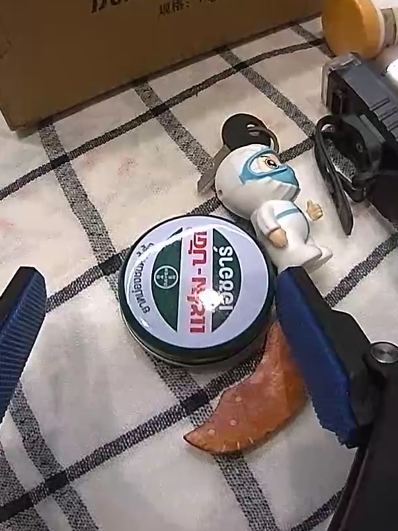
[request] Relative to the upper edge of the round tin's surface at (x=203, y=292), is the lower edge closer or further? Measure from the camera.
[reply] Closer
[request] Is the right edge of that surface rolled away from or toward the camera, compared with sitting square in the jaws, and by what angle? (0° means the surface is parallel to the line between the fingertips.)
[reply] Toward by 7 deg
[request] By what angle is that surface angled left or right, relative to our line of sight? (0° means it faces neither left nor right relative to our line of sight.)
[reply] 0 deg
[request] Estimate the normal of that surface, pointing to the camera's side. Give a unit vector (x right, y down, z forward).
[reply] [-0.02, -0.40, -0.92]
